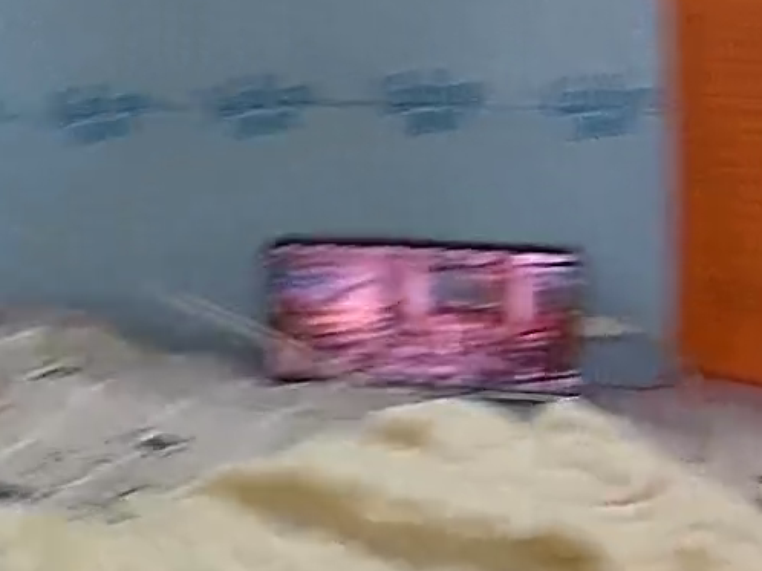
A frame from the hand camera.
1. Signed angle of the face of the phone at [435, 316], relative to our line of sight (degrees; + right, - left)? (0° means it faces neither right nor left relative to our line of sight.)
-1
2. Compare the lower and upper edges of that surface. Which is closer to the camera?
the lower edge
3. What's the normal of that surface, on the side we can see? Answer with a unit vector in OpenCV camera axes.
[-0.06, -0.20, -0.98]
